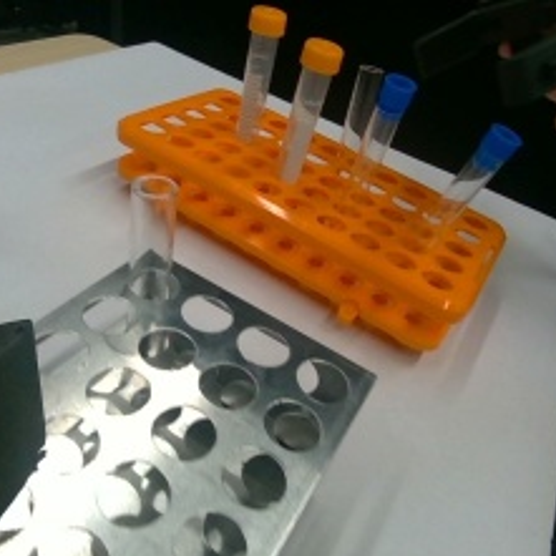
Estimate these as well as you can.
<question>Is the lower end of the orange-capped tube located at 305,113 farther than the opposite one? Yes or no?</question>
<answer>yes</answer>
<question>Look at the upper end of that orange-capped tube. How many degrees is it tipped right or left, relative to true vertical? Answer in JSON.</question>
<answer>{"direction": "left", "degrees": 1}</answer>
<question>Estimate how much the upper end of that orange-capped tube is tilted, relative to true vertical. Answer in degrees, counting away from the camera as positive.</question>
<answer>-3</answer>
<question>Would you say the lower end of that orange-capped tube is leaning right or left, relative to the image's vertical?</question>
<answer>left</answer>
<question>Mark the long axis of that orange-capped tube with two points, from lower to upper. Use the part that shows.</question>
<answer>285,181 and 326,40</answer>
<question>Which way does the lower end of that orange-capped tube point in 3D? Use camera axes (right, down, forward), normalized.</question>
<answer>x=-0.24, y=0.73, z=0.64</answer>
